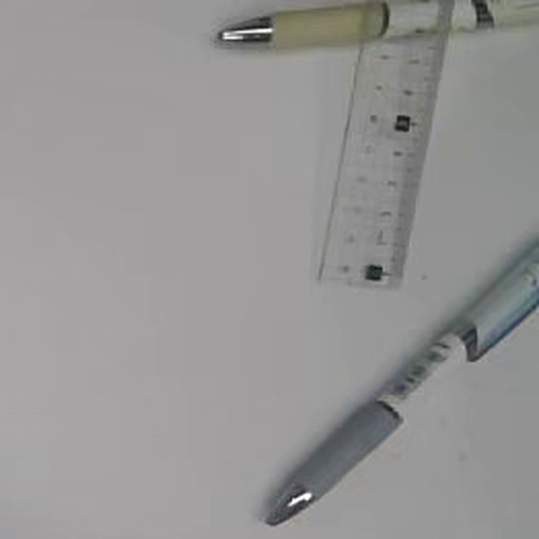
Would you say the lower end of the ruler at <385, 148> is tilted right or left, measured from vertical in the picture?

Left.

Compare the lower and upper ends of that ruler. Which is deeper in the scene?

The upper end.

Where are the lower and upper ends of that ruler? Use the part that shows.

<359, 285> and <411, 0>

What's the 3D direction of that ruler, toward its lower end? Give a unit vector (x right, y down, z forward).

x=-0.13, y=0.97, z=-0.19

